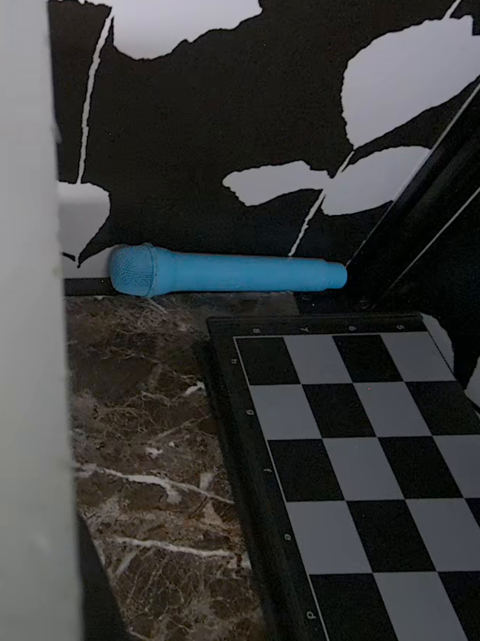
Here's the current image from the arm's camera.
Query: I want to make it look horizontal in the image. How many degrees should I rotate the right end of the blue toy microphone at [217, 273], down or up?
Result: turn it up by 1 deg
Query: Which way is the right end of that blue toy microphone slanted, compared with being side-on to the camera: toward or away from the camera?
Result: away from the camera
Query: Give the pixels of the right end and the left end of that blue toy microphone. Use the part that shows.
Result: [346, 276] and [109, 271]
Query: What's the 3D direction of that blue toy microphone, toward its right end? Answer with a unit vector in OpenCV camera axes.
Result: x=0.85, y=-0.02, z=0.52
